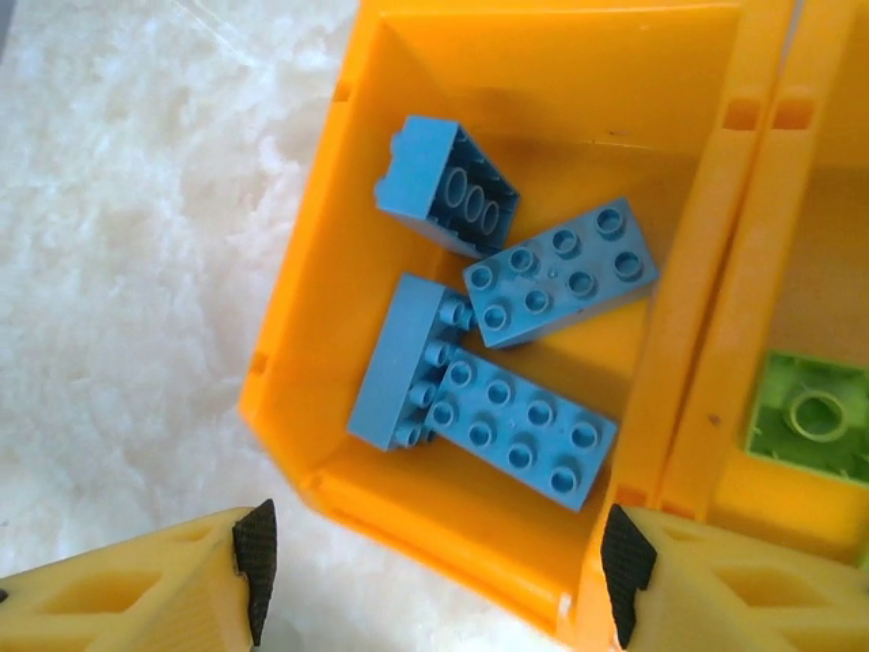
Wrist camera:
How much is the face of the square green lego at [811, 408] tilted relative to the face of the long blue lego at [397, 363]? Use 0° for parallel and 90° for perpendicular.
2°.
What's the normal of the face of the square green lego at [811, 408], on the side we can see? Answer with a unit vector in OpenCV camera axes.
x=-0.39, y=-0.10, z=-0.91
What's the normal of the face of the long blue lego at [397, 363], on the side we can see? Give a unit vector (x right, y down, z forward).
x=-0.39, y=-0.13, z=-0.91
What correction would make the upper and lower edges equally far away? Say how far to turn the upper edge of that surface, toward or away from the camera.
Turn it toward the camera by 4°.
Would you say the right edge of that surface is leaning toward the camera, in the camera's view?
Yes.
